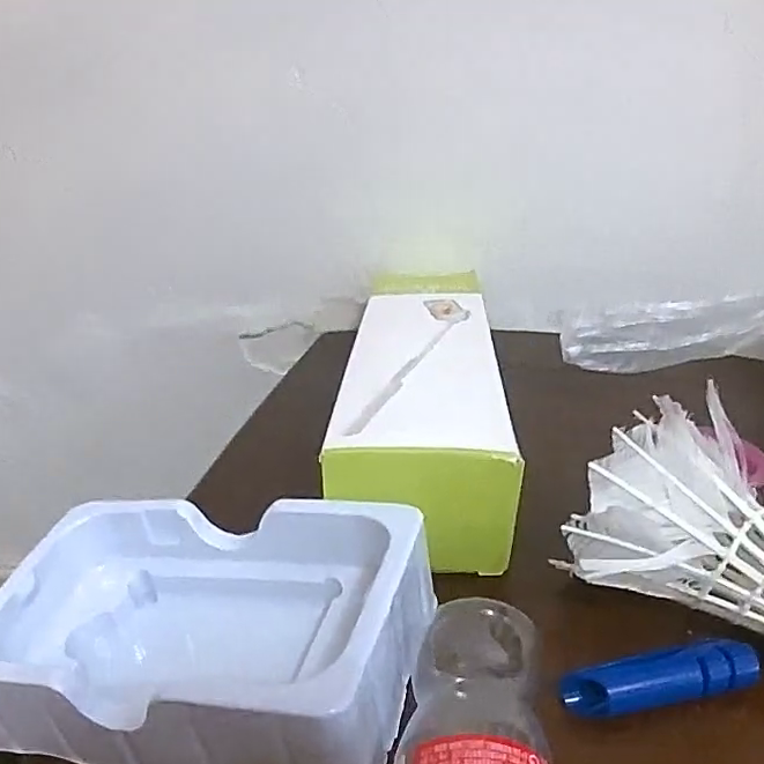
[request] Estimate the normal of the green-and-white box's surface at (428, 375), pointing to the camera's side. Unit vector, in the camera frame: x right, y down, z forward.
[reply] x=-0.03, y=-0.93, z=-0.37
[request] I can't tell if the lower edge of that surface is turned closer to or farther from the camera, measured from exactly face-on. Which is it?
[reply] closer to the camera
